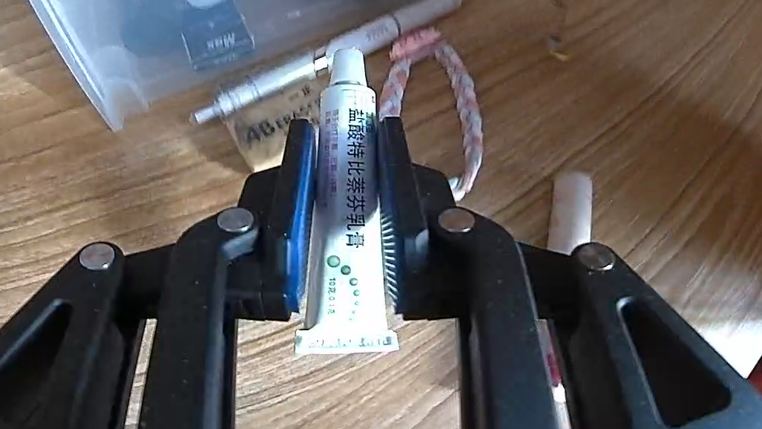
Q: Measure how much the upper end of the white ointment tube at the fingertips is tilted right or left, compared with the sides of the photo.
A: 0°.
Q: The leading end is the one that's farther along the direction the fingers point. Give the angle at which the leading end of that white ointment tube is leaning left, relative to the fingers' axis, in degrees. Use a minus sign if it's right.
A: 0
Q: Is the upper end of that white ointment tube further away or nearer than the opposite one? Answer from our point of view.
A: Further away.
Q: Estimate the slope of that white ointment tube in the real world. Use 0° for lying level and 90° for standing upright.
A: 4°.
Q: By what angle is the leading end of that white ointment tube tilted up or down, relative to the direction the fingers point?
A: Up by 28°.
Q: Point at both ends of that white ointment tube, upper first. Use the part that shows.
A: 348,50 and 347,357
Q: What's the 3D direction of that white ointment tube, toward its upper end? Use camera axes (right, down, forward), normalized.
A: x=-0.04, y=-0.92, z=0.38
